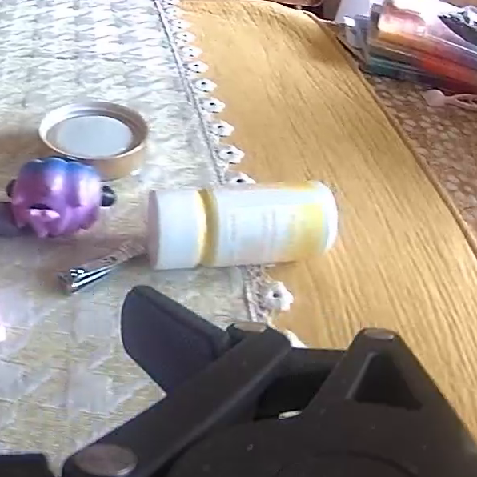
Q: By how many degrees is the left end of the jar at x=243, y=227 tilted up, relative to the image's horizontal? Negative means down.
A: 0
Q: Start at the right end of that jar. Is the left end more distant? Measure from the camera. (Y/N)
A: N
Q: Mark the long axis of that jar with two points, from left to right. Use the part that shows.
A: x=147, y=227 and x=337, y=226
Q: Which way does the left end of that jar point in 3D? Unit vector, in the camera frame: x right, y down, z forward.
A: (-0.96, -0.01, -0.29)
